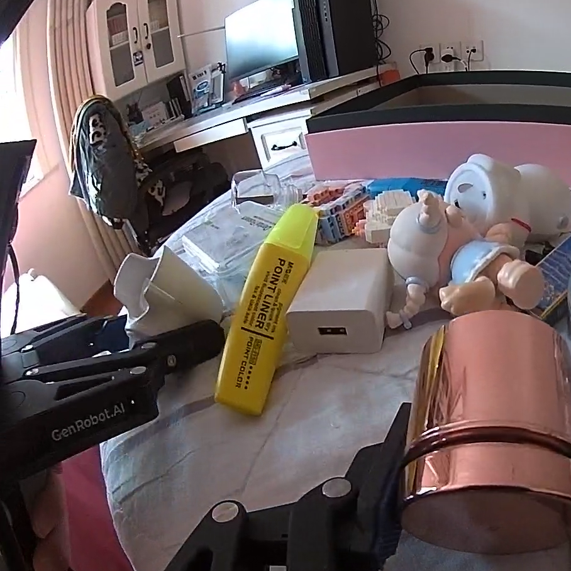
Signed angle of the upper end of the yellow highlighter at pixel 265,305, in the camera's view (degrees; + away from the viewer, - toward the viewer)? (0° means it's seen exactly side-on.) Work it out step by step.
Ends: upper 305,204; lower 236,410
Axis, lower to upper (right, down, forward): x=0.29, y=-0.83, z=0.48
Result: 27
